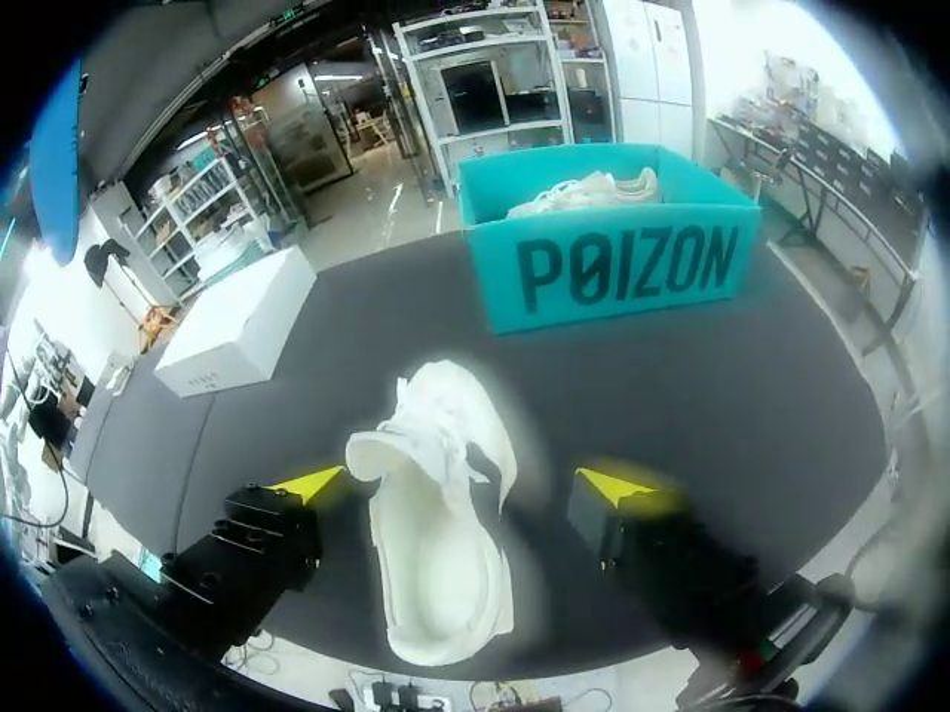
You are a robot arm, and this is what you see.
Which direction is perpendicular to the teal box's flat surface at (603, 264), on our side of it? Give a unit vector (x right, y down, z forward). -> [0.03, 0.75, -0.66]
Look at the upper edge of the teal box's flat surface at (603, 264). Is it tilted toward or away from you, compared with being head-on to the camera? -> Toward me.
